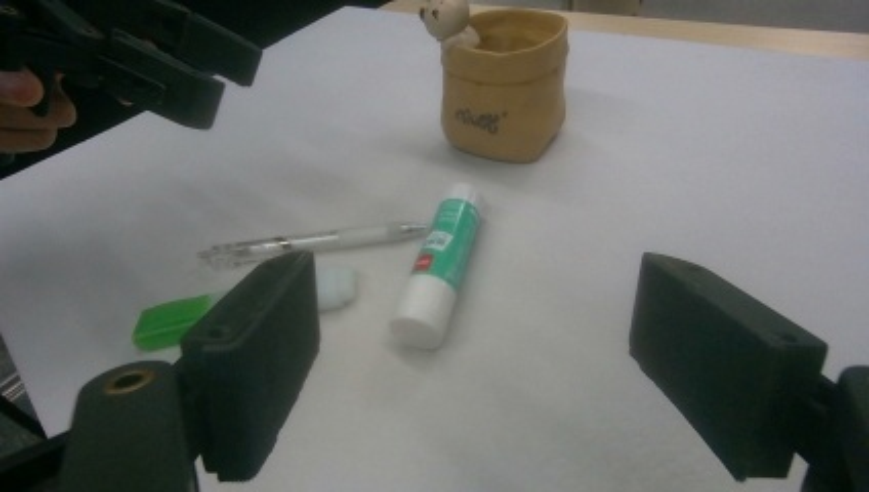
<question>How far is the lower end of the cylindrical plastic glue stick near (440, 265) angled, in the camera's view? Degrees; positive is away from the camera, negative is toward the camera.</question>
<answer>-40</answer>
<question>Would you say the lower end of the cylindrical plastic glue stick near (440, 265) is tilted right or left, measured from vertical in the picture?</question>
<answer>Left.</answer>
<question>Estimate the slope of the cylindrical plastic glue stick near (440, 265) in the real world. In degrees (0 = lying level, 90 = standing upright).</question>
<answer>0°.</answer>
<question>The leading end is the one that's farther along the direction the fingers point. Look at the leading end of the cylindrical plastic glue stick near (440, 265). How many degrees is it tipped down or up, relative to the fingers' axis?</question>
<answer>30° up.</answer>
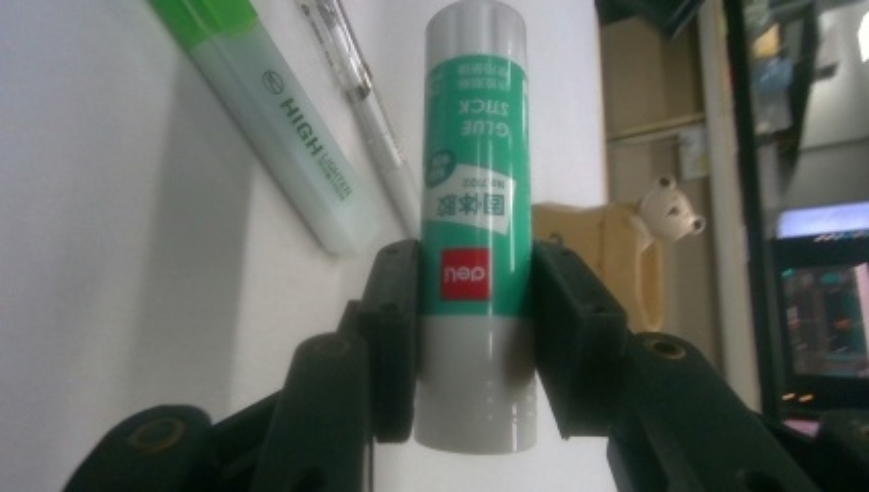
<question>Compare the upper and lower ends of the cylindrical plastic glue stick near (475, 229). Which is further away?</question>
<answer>Upper.</answer>
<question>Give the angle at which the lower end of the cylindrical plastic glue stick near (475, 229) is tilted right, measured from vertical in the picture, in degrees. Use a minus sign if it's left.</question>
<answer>0</answer>
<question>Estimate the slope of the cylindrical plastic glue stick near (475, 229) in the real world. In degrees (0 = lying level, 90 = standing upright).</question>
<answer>0°.</answer>
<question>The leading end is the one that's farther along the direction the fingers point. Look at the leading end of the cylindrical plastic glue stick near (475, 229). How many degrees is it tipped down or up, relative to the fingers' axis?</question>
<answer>62° up.</answer>
